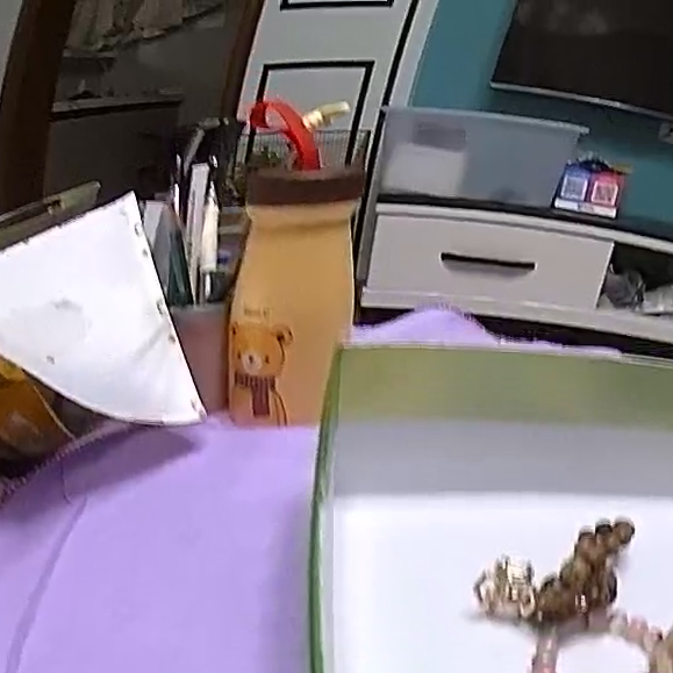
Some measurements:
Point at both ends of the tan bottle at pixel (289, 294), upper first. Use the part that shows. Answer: (311, 166) and (278, 425)
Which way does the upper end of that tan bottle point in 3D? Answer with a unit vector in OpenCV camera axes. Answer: (0.06, -0.98, -0.20)
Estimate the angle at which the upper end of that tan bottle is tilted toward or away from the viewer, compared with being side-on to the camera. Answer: toward by 9°
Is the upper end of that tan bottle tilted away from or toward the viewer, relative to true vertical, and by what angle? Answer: away by 6°
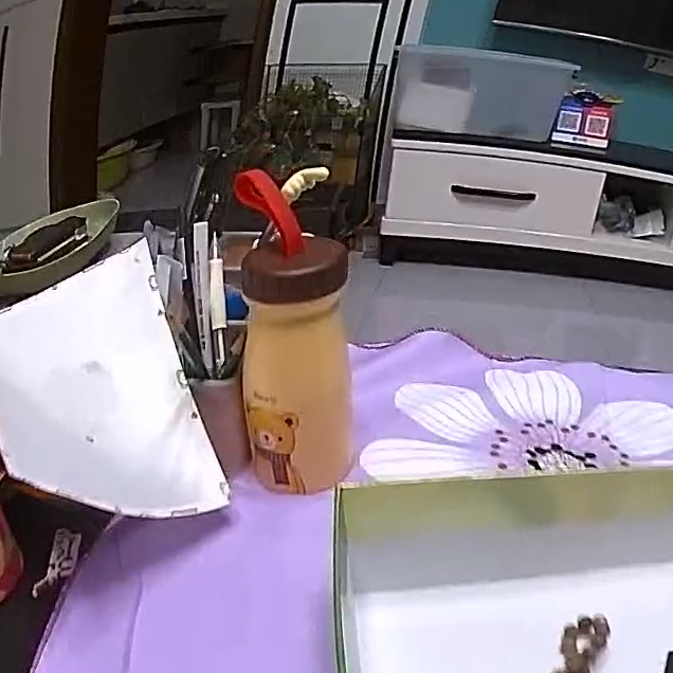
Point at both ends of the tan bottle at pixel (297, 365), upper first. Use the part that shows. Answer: (298, 237) and (307, 493)
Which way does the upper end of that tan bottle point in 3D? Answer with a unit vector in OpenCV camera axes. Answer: (-0.02, -0.93, -0.37)
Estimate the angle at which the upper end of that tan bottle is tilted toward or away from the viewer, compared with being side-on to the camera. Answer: toward by 25°
